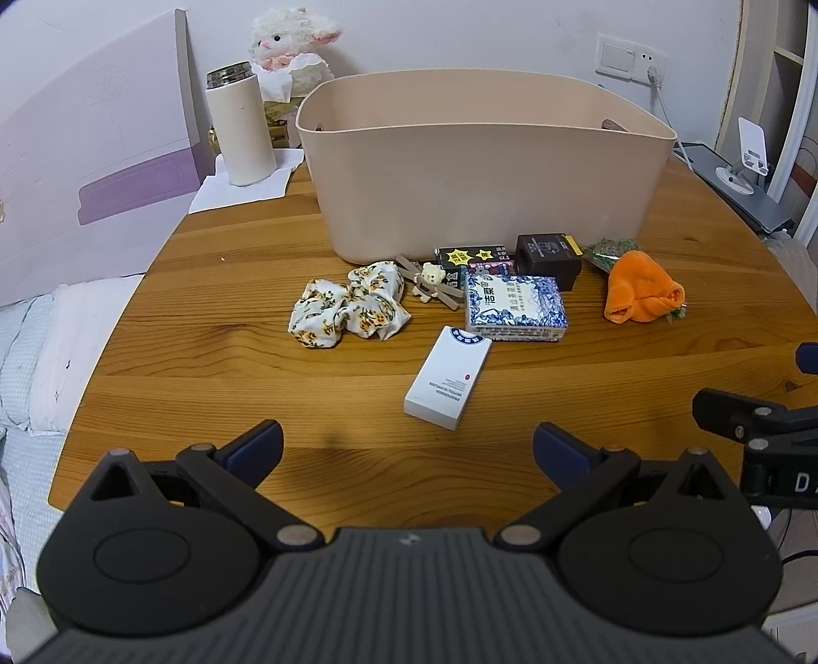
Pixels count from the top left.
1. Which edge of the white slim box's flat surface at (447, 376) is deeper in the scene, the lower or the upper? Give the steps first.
Normal (right, down, forward): [-0.01, -0.66, -0.75]
Result: Upper
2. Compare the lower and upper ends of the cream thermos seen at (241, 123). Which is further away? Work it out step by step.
Ends: upper (228, 65); lower (256, 182)
Axis, lower to upper (right, down, forward): [-0.04, -0.66, -0.75]
Result: Lower
